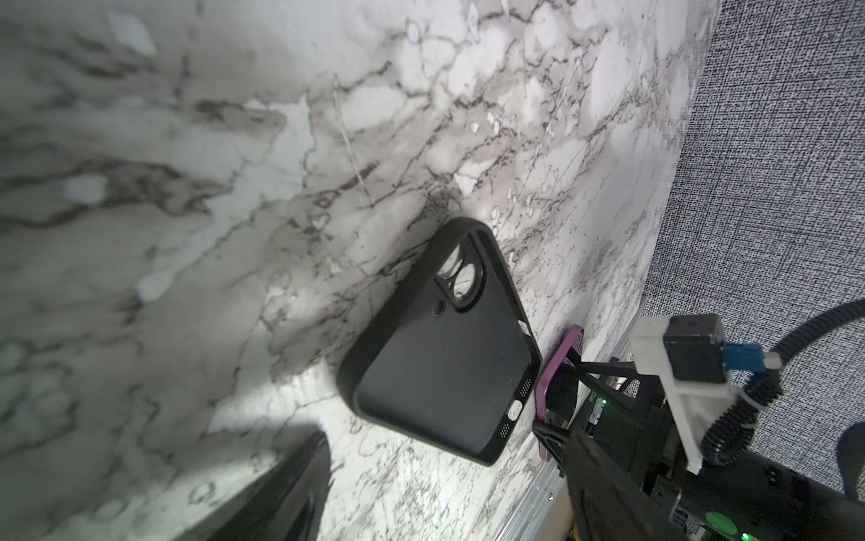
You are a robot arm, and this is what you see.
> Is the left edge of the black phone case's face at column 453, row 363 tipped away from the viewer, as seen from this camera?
no
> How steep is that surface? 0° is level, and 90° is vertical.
0°
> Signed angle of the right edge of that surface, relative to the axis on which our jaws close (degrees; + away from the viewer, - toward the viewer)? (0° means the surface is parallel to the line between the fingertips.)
46
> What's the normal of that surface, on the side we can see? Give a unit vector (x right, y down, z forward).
[0.70, 0.27, -0.66]
